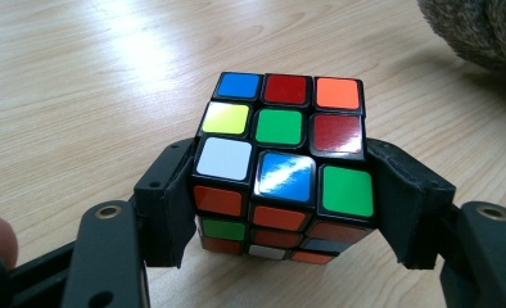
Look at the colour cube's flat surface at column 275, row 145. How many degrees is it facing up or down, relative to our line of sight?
34 degrees up.
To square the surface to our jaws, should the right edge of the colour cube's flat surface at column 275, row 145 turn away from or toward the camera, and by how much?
0 degrees.
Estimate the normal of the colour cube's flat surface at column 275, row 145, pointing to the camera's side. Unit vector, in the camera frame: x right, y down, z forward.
x=0.01, y=-0.53, z=-0.84
